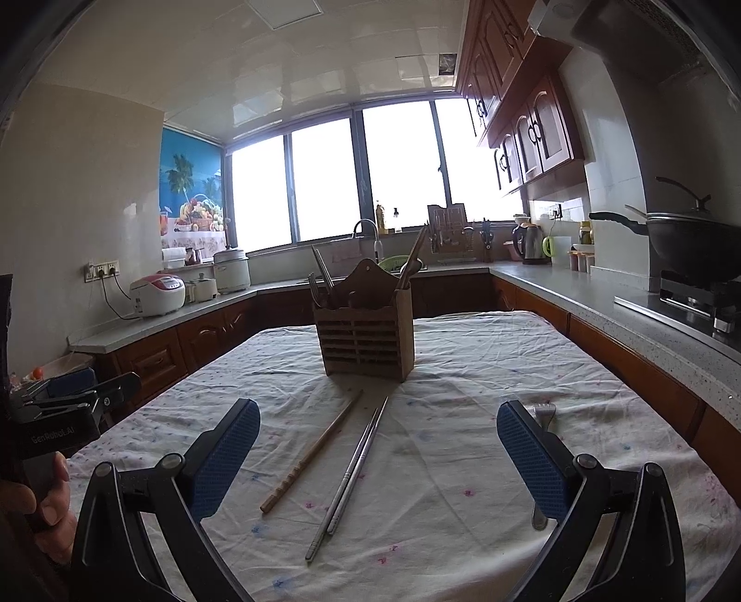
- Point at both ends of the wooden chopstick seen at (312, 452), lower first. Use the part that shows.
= (262, 512) and (362, 390)
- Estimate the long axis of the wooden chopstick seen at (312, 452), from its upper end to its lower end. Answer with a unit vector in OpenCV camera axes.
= x=-0.34, y=0.19, z=-0.92
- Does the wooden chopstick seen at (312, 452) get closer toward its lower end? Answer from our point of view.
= yes
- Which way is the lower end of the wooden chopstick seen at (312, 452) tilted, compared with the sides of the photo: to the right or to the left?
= left
